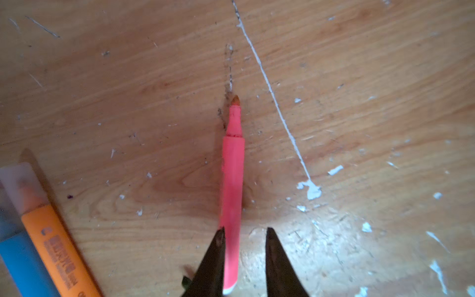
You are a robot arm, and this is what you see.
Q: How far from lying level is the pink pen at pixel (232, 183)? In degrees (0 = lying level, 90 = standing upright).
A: 3°.
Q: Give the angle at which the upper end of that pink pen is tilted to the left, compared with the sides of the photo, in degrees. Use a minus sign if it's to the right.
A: -1
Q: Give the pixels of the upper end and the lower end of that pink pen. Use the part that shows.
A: (233, 95) and (230, 294)
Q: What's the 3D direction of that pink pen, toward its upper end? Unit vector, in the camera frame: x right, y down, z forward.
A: [0.02, -1.00, 0.00]
